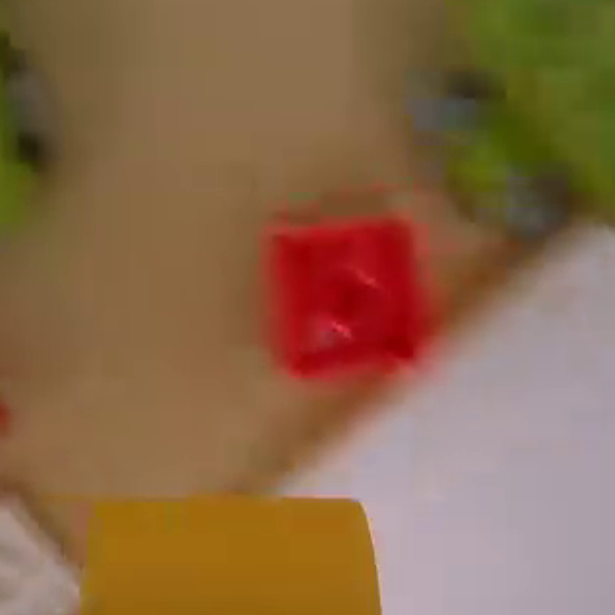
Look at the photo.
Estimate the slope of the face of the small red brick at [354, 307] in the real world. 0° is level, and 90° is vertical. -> 4°.
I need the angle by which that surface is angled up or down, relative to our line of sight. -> Down by 2°.
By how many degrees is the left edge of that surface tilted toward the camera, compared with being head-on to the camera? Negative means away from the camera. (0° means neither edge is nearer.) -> 9
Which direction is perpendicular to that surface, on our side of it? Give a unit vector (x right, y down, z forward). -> [0.09, 0.03, -1.00]
